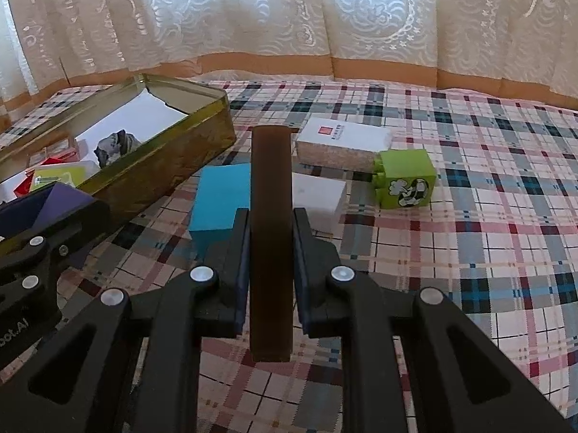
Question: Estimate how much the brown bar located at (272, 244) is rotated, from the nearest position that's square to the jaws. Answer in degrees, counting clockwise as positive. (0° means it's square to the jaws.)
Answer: 0

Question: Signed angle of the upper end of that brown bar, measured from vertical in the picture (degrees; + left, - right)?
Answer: 0

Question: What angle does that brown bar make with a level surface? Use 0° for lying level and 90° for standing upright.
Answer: 33°

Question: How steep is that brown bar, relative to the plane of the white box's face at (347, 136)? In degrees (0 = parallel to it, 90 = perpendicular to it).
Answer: 31°

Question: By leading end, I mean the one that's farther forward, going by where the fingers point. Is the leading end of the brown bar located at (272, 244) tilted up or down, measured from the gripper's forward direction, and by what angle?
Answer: 52° up

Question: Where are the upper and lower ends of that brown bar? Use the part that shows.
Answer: (271, 125) and (272, 361)

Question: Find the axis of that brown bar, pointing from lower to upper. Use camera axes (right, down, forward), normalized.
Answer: x=-0.02, y=-0.99, z=0.14

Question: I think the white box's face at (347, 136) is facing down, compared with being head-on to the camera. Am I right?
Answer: nope

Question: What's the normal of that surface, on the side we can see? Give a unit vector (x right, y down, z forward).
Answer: x=-0.09, y=-0.63, z=-0.77

